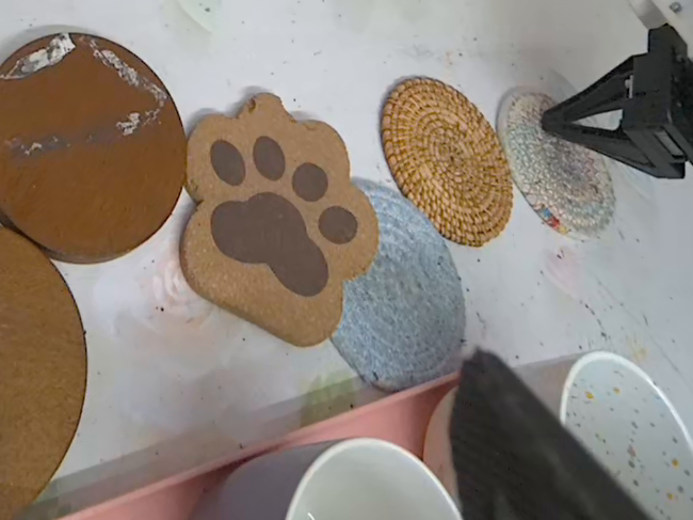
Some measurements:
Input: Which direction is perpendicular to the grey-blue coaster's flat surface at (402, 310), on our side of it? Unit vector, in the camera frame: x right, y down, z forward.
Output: x=0.60, y=-0.25, z=-0.76
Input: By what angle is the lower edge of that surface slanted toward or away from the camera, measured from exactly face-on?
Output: 16° toward the camera.
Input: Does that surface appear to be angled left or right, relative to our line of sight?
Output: Right.
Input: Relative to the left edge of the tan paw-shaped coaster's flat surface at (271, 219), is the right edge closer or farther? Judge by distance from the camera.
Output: Farther.
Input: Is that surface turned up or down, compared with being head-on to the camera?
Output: Up.
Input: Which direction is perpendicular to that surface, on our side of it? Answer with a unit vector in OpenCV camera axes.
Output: x=0.52, y=-0.30, z=-0.80
